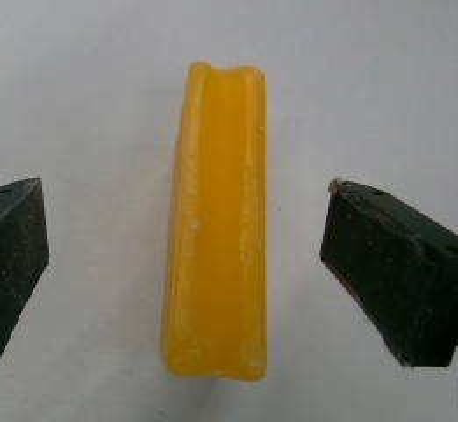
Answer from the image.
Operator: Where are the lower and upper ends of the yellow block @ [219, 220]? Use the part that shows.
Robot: [211, 378] and [227, 64]
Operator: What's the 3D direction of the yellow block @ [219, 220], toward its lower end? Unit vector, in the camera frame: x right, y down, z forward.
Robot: (-0.04, 0.95, -0.31)
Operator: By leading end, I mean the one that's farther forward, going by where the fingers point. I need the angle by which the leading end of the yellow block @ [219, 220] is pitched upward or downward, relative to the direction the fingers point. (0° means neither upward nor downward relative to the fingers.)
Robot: Upward by 55°.
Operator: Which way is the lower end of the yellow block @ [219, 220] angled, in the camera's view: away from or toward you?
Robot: Toward me.
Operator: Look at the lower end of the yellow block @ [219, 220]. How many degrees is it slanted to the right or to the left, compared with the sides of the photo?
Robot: To the left by 3°.
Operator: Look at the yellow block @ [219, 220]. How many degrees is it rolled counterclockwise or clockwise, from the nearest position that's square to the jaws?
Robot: Clockwise by 6°.
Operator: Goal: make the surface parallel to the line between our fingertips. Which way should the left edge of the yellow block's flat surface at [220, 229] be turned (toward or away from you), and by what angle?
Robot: Turn it away from me by 1°.
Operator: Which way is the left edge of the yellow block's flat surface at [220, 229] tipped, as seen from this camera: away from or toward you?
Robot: Toward me.
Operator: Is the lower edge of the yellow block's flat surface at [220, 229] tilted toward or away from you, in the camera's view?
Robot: Toward me.
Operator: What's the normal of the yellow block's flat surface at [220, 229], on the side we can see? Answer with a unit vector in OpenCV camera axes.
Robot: (0.18, -0.29, -0.94)
